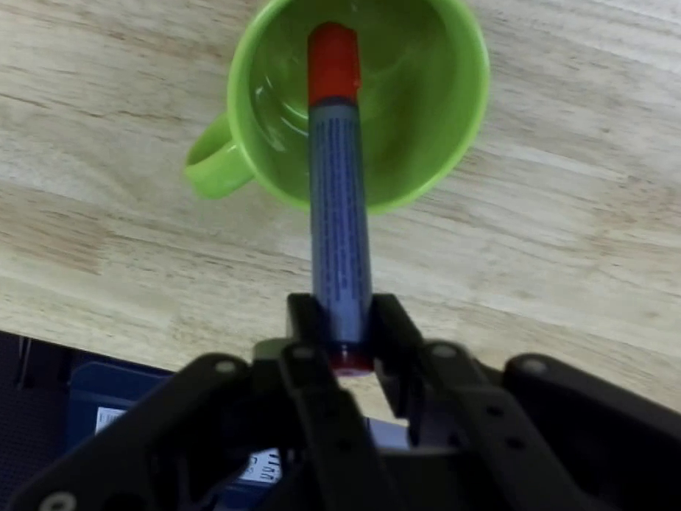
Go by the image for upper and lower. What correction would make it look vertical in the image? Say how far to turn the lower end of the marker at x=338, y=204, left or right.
turn it left by 2°
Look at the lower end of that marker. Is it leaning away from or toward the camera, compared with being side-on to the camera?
toward
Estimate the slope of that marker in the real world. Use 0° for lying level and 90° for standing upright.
57°
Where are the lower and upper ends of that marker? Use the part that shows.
x=345, y=374 and x=331, y=22
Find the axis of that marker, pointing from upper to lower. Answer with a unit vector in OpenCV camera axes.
x=0.04, y=0.92, z=-0.40
